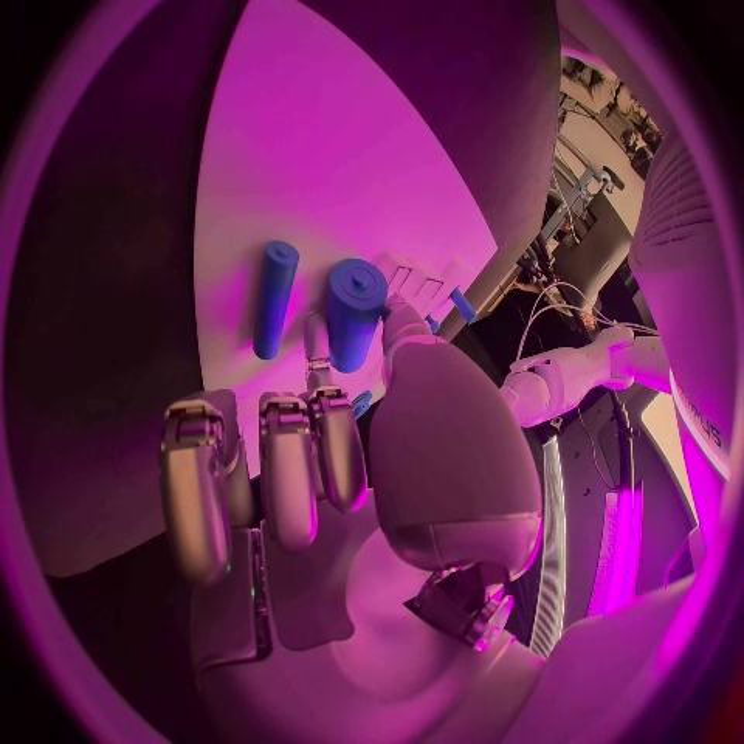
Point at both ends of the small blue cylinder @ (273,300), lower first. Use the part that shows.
(264,359) and (284,242)
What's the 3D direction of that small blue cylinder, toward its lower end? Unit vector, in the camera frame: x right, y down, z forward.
(-0.47, 0.58, 0.67)
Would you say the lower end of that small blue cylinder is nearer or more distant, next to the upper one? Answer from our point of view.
More distant
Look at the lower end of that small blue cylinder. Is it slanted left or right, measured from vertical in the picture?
Left
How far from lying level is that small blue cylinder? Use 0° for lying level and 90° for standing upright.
1°
